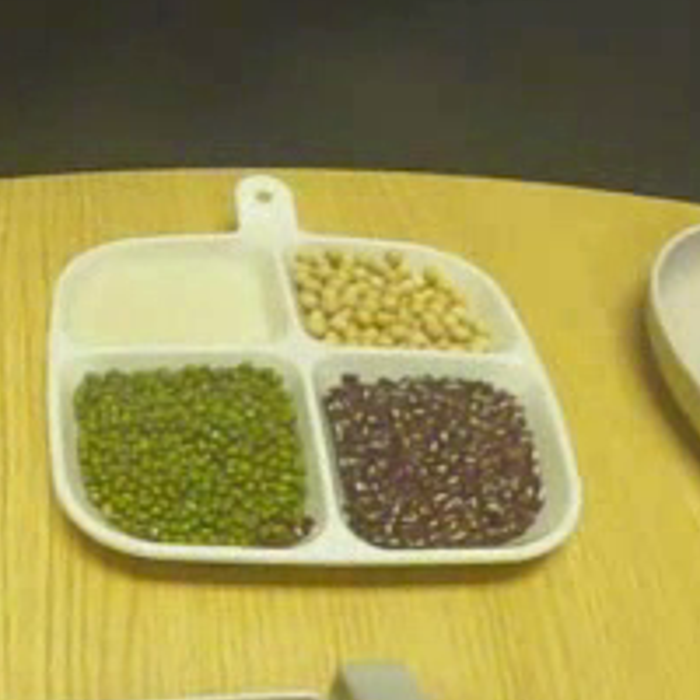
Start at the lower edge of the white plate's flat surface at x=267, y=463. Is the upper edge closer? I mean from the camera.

No

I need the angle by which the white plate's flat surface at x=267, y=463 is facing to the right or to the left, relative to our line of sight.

Right by 5 degrees

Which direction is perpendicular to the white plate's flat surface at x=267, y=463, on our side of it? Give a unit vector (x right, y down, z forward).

x=0.12, y=-0.74, z=-0.66

